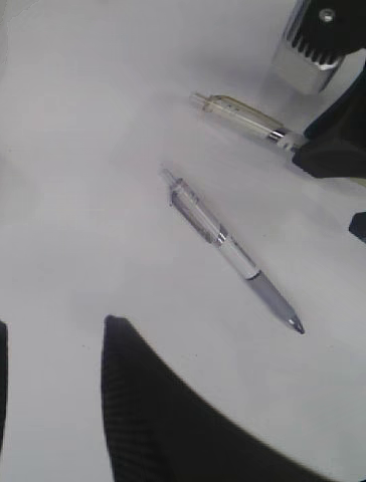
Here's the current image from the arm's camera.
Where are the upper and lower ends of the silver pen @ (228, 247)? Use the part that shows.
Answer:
(159, 172) and (304, 332)
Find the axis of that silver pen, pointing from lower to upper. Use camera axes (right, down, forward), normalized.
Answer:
x=-0.63, y=-0.73, z=-0.25
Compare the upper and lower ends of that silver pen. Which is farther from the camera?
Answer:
the lower end
